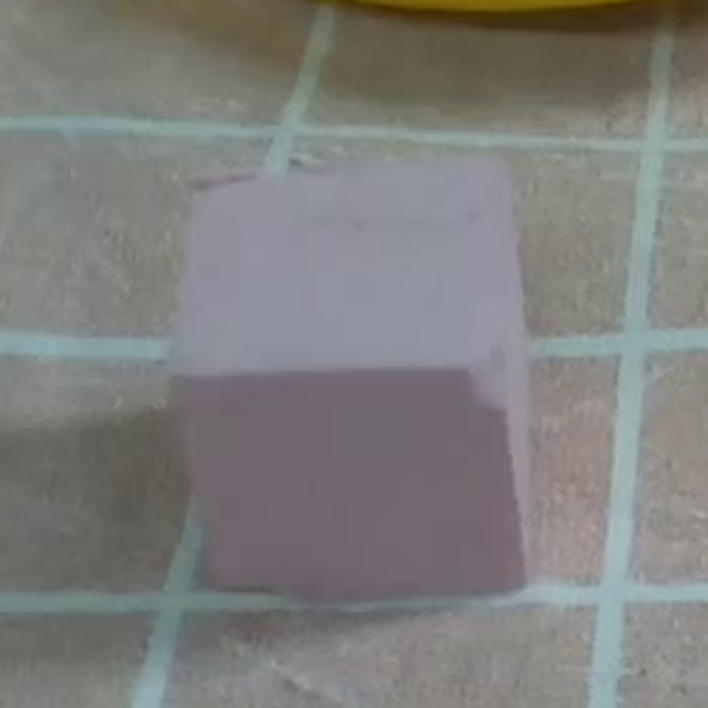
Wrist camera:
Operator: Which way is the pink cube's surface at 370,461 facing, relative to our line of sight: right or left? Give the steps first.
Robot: Normal (right, down, forward): x=-0.12, y=0.68, z=-0.73
Result: left
